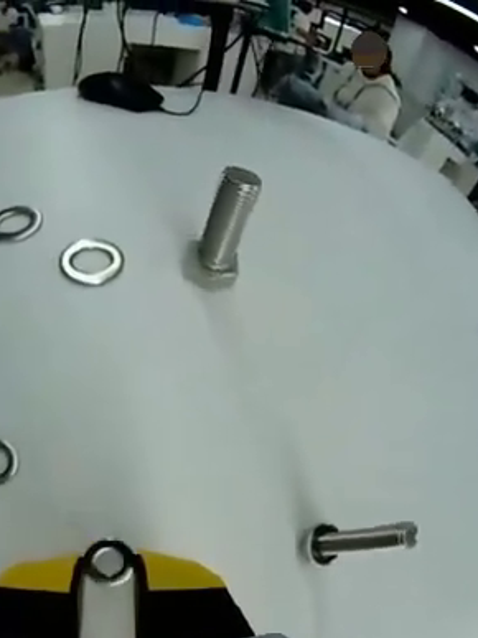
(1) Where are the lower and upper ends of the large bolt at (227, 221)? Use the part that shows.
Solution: (210, 274) and (243, 167)
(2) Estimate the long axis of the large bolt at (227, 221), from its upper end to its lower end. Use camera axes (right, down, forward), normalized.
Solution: (-0.32, 0.61, 0.73)
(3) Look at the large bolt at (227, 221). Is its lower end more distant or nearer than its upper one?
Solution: more distant
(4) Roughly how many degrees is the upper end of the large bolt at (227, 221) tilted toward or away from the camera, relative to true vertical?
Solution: away by 1°
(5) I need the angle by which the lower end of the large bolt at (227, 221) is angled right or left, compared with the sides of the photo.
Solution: left by 17°
